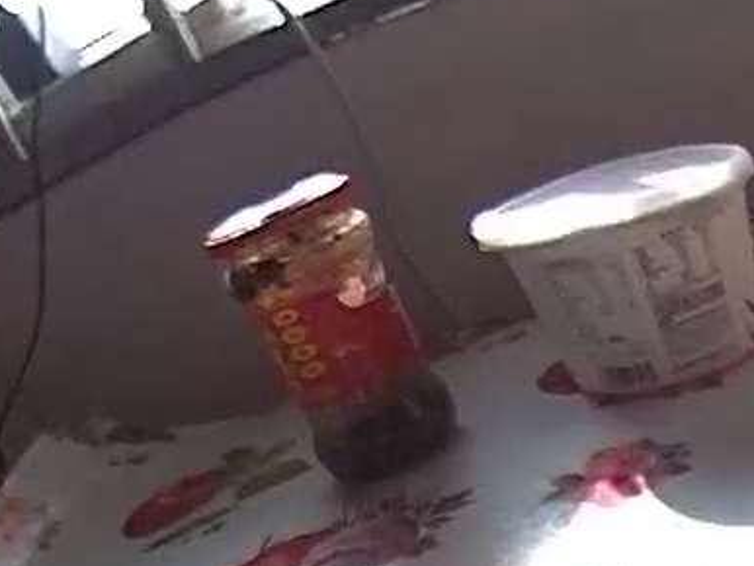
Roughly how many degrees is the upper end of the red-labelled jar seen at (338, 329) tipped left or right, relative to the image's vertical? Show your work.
Ends: upper (275, 191); lower (402, 469)
Result: left by 24 degrees
